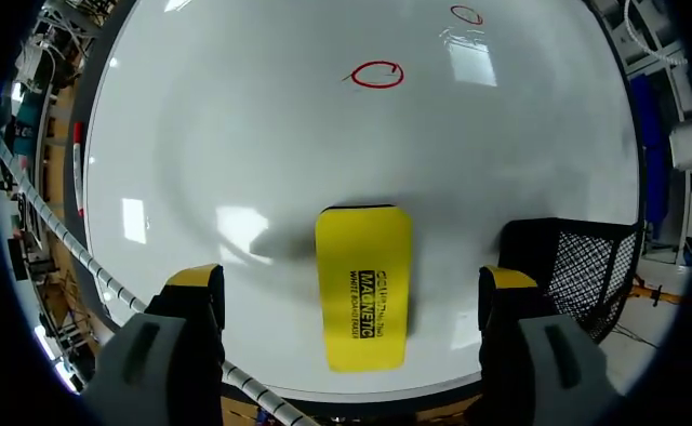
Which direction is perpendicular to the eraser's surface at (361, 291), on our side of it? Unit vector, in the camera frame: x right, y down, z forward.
(-0.02, 0.10, -0.99)
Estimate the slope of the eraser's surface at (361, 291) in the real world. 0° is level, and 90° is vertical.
1 degree
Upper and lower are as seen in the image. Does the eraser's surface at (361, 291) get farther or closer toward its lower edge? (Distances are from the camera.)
Farther
